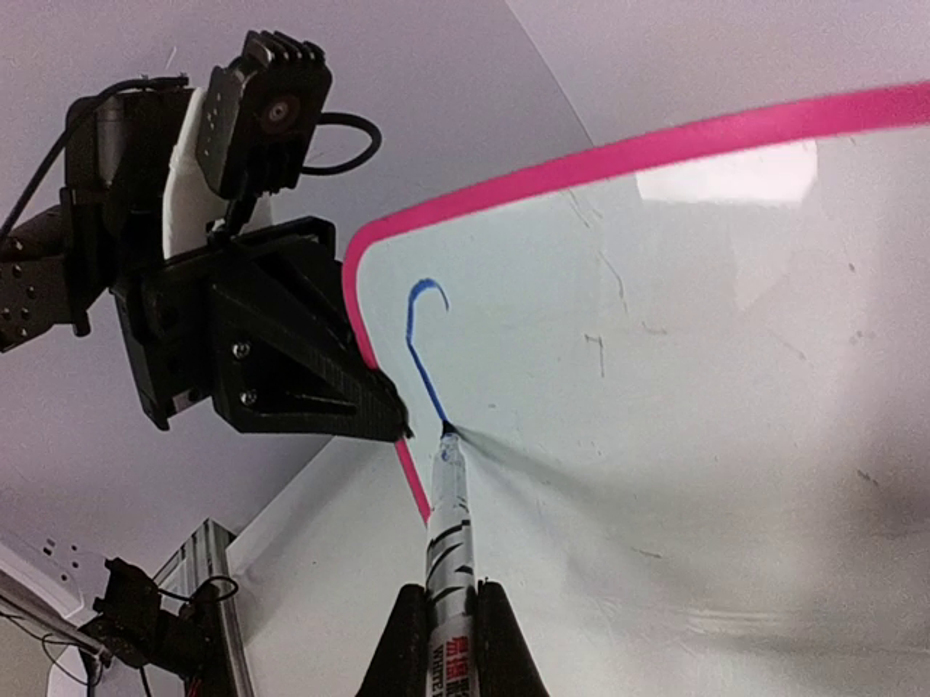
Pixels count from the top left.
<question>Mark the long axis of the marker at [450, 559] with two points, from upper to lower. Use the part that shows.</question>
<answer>[448, 421] and [453, 696]</answer>
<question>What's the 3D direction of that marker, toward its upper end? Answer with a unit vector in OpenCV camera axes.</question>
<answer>x=-0.04, y=-0.40, z=0.91</answer>
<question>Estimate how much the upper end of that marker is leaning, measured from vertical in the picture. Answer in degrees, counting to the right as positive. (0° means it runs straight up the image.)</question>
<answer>-1</answer>
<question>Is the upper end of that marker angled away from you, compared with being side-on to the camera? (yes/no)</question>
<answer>yes</answer>
